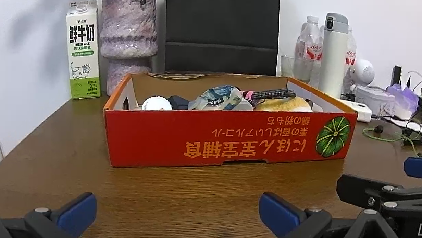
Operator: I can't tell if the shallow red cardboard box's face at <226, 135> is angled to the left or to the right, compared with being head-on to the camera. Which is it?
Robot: To the right
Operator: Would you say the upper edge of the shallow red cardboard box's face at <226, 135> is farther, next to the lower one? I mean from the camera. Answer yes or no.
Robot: No
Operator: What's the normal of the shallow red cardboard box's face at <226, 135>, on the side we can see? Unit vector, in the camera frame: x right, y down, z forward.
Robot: x=0.18, y=0.40, z=-0.90
